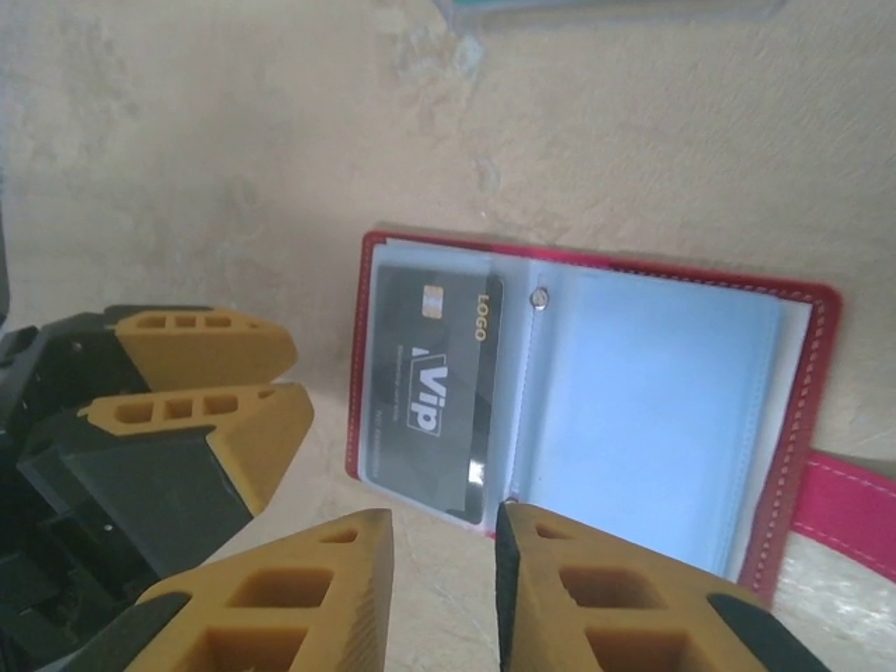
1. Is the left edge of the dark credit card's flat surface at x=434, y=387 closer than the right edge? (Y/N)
N
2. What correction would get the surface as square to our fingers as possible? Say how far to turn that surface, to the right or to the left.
Turn it to the right by 36 degrees.
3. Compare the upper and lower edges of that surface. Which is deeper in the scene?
The lower edge.
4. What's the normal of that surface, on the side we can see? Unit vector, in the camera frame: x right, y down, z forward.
(-0.56, 0.10, -0.82)
